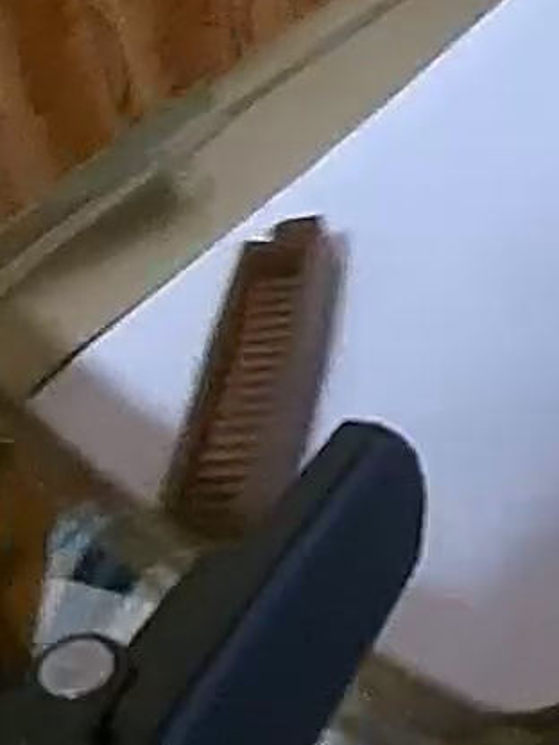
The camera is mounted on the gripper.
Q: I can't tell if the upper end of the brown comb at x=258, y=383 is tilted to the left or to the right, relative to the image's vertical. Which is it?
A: Right
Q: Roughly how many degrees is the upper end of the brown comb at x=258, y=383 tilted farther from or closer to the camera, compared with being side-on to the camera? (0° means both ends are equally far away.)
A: 43° farther
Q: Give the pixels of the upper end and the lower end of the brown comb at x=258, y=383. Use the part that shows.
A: x=318, y=218 and x=205, y=551
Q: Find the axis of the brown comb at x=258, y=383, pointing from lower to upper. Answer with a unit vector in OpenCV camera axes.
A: [0.25, -0.69, 0.68]
